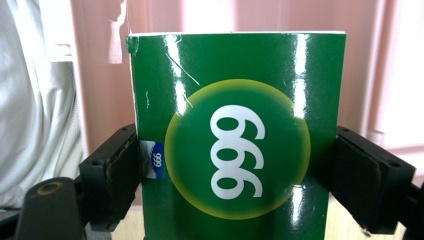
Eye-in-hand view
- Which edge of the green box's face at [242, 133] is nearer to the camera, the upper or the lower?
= the upper edge
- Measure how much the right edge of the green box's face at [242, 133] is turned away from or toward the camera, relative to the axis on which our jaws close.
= 2° toward the camera
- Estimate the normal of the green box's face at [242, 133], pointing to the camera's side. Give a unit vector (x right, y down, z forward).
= [-0.03, 0.20, -0.98]
